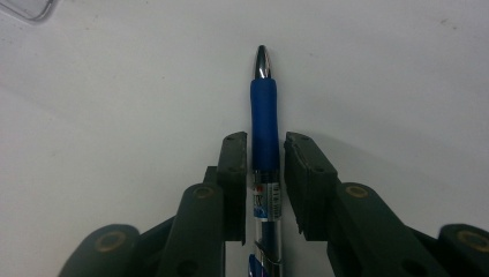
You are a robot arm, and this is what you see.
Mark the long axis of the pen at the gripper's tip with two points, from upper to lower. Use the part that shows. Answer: <261, 45> and <268, 276>
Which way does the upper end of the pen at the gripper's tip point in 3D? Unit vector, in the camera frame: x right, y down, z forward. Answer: [-0.03, -1.00, 0.02]
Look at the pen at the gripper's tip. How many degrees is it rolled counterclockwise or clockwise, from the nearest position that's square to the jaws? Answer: 2° counterclockwise
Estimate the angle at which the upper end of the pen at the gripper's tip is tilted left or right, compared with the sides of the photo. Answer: 2° left
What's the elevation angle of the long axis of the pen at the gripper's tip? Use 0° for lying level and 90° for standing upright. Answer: 2°
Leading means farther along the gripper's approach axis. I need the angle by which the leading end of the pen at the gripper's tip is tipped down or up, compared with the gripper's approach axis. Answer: 71° up
